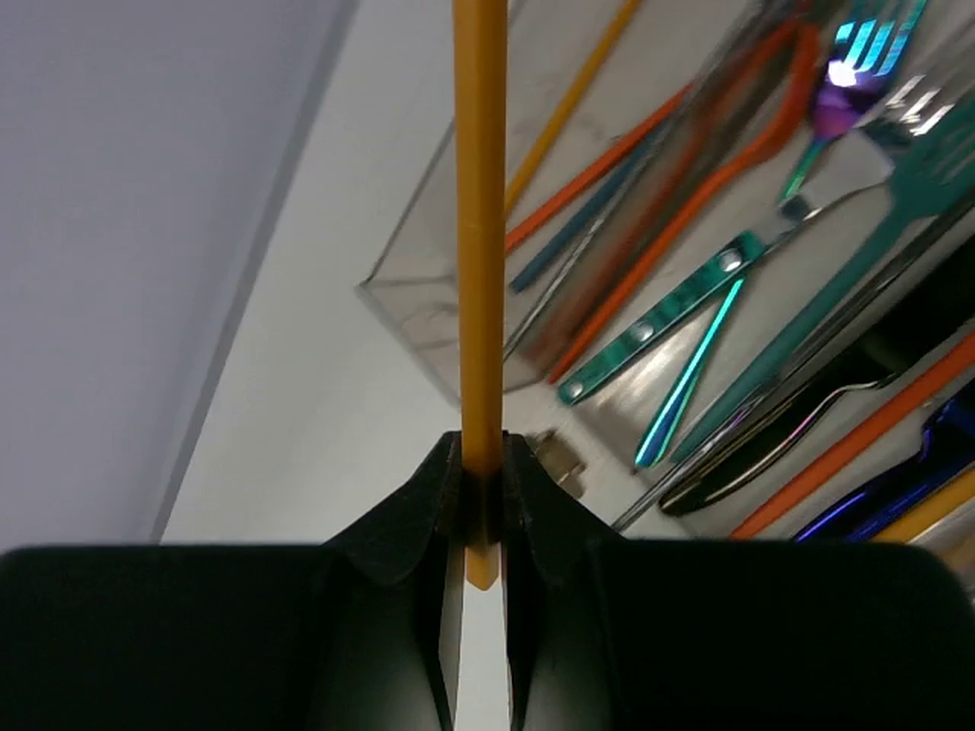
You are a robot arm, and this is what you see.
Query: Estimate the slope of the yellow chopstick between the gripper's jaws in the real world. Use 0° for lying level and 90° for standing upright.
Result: 17°
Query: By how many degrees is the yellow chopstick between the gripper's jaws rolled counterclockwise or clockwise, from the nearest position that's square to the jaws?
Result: 1° clockwise
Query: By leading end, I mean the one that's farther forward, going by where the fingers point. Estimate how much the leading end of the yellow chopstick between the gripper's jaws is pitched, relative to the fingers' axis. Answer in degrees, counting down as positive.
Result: -73
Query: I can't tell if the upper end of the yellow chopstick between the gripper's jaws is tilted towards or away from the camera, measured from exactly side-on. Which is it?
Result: towards the camera
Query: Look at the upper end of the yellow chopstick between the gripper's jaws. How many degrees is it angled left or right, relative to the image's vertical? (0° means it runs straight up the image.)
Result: 0°
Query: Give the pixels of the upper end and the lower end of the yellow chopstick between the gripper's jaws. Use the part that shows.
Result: (481, 0) and (483, 588)
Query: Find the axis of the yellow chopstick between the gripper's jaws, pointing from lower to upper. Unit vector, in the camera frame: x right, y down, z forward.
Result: (0.00, -0.85, -0.53)
